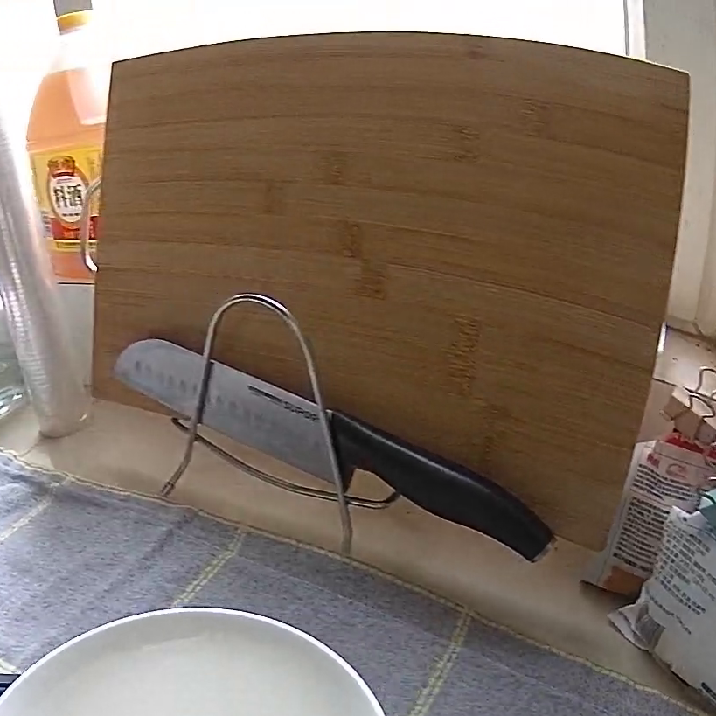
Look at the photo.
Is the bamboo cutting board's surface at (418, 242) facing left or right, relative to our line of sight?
left

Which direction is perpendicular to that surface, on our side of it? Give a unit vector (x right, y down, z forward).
(-0.41, 0.06, -0.91)

